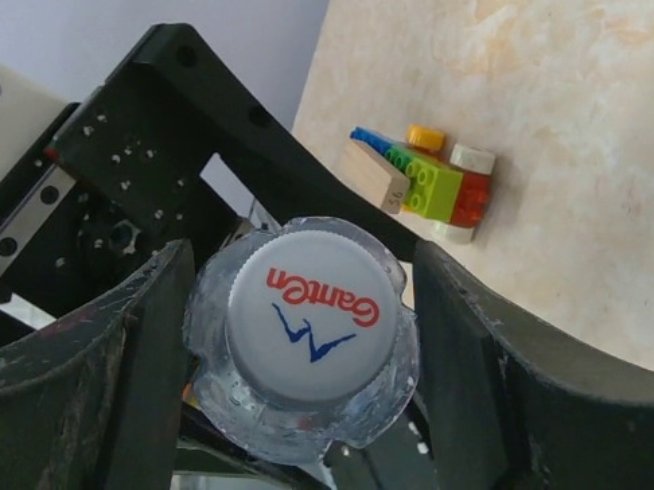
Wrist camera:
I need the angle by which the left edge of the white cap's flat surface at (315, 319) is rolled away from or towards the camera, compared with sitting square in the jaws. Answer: 0 deg.
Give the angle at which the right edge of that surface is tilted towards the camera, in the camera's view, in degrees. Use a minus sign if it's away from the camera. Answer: 0
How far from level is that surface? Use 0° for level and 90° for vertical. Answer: 67 deg.
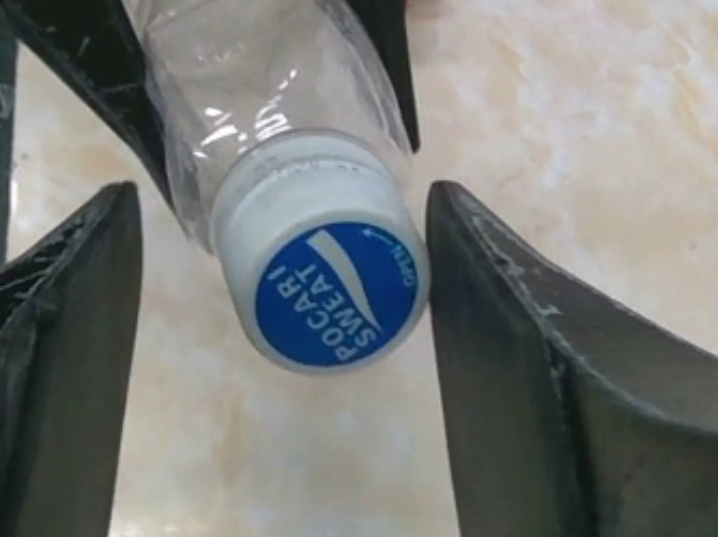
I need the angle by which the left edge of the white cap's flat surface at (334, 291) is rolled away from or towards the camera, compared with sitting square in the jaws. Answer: 11 deg towards the camera.
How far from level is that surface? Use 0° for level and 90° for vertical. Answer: 54 deg.
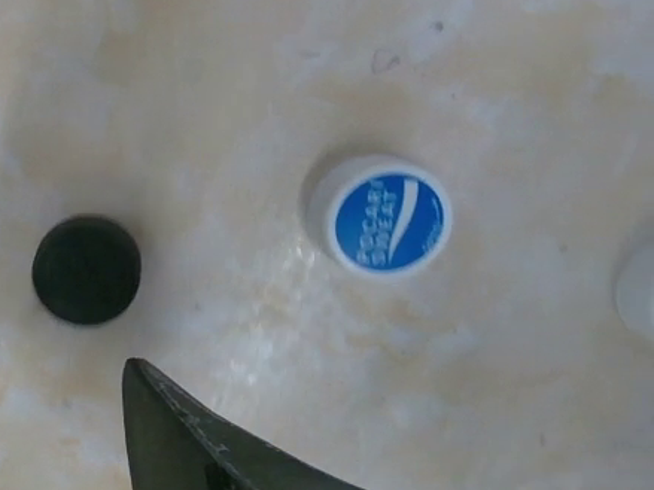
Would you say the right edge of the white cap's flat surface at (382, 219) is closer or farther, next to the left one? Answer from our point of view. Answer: Farther.
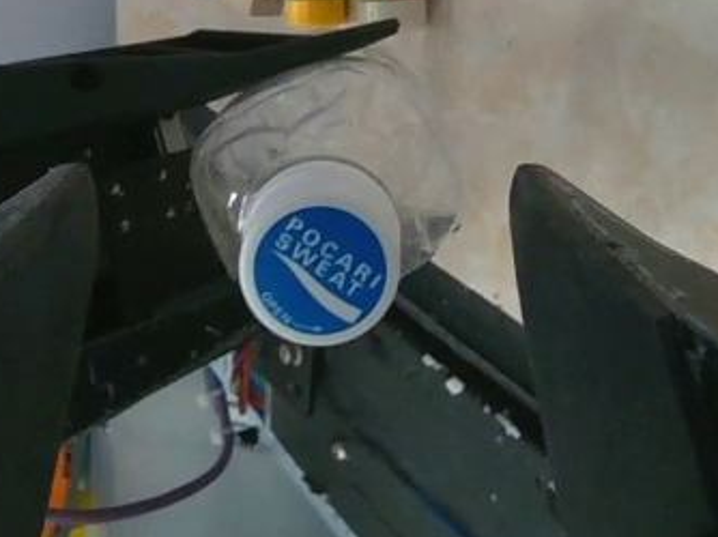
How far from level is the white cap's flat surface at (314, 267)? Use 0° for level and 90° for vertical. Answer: 59 deg.
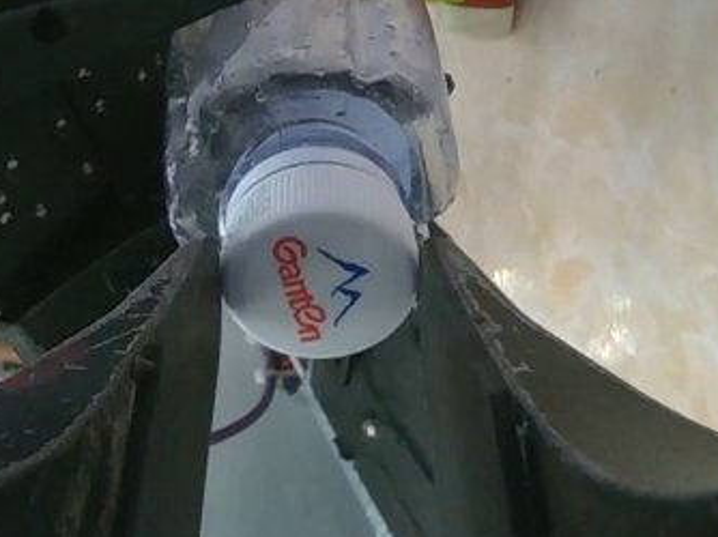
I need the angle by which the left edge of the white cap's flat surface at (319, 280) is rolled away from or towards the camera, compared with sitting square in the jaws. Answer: 2 deg towards the camera.
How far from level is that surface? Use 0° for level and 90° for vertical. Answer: 69 deg.
